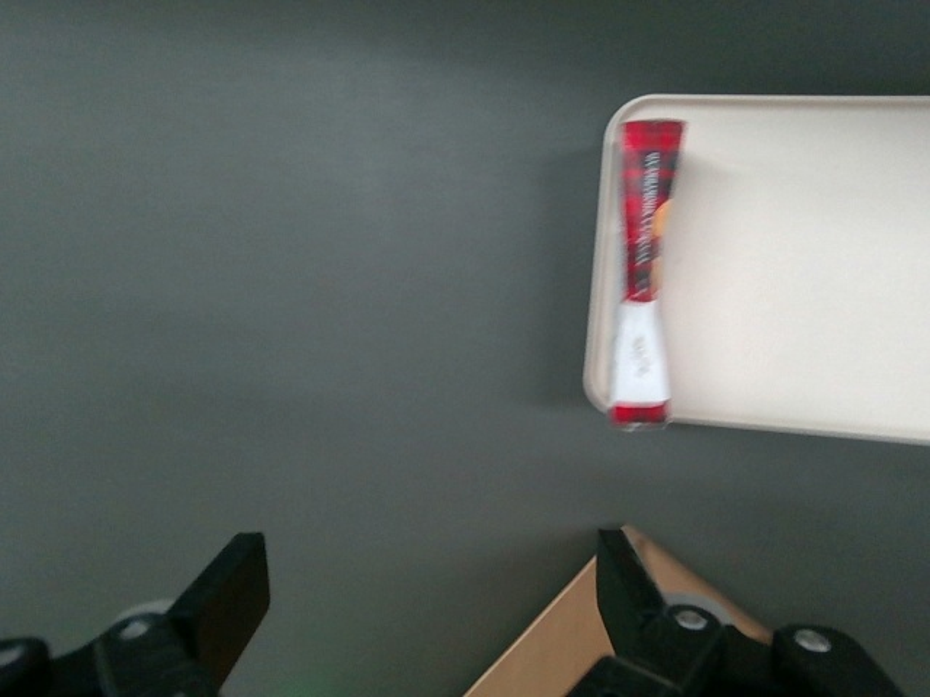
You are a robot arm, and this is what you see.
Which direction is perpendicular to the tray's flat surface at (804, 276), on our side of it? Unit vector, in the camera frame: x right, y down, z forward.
x=-0.17, y=0.17, z=-0.97
